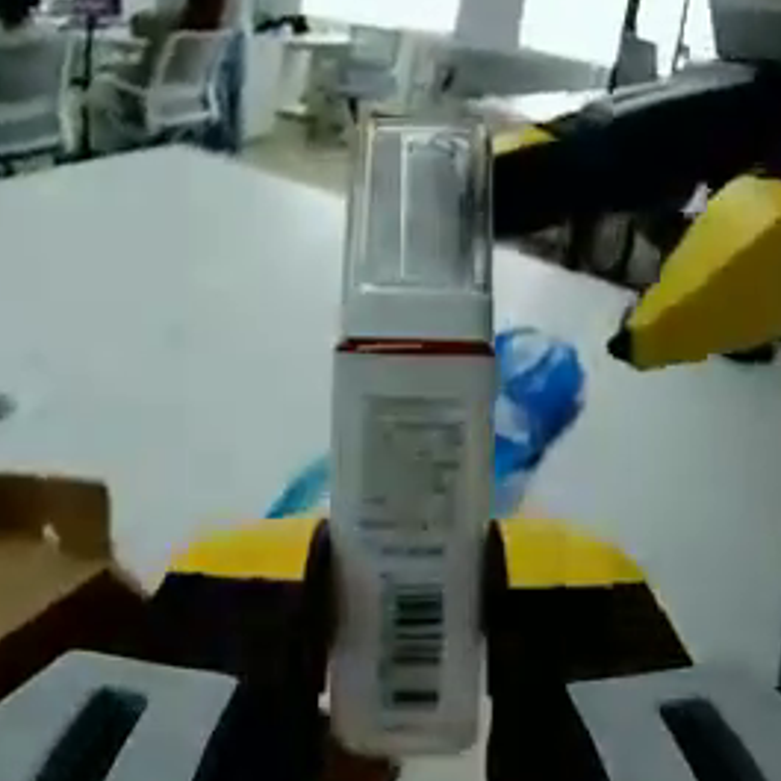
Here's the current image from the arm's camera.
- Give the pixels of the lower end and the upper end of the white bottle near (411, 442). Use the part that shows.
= (398, 755) and (421, 123)
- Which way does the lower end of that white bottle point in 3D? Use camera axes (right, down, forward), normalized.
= [-0.04, 1.00, 0.01]
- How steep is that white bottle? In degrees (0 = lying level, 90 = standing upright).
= 54 deg
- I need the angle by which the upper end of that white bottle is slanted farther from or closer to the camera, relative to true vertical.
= Farther by 35 deg
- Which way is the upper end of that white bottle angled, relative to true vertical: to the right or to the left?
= Left
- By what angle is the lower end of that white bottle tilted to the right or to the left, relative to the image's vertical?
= Left by 2 deg
